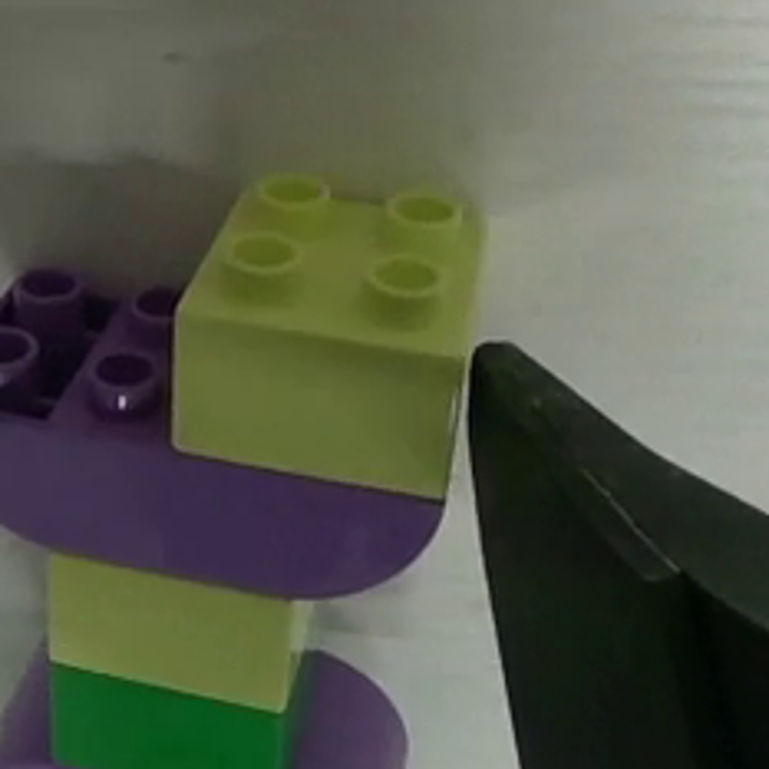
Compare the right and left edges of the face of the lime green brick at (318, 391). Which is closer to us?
right
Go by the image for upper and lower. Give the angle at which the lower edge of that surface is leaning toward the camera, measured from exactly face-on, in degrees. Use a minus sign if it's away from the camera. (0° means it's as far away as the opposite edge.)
-34
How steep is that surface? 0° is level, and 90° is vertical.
10°
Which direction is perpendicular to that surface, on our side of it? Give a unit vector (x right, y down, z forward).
(-0.12, 0.55, -0.83)
